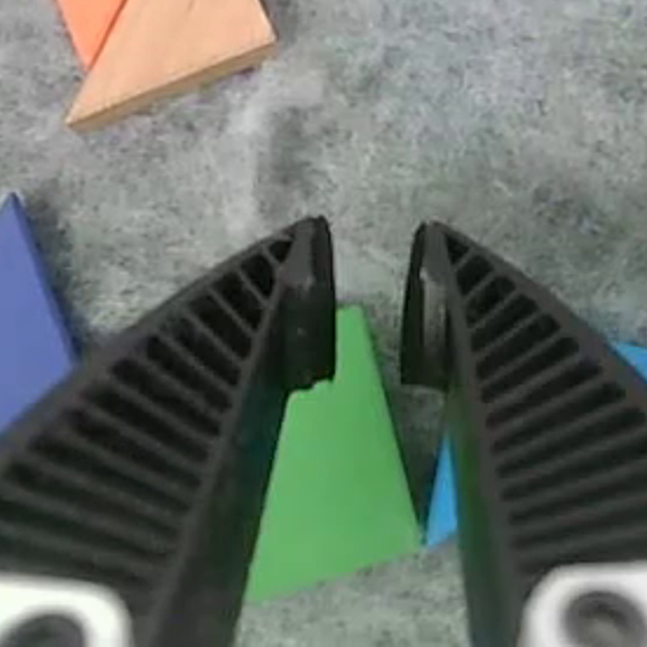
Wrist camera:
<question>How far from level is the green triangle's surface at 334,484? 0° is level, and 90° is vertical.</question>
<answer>4 deg.</answer>
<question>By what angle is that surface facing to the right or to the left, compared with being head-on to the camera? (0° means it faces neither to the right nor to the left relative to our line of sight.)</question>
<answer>3 deg right.</answer>
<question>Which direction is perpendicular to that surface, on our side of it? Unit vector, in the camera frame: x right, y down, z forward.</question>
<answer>[0.04, -0.02, -1.00]</answer>
